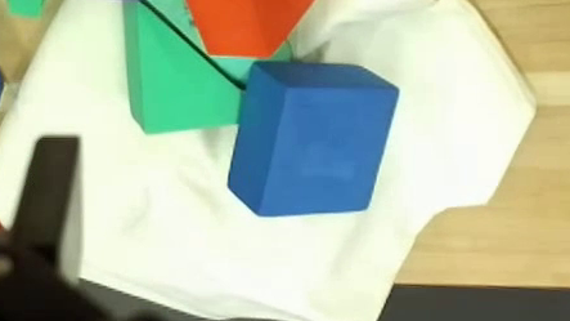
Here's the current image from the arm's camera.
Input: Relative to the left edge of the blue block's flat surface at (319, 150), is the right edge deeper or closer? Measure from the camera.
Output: deeper
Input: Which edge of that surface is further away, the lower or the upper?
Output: the lower edge
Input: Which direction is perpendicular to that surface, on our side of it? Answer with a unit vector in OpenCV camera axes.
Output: x=0.32, y=0.51, z=-0.80
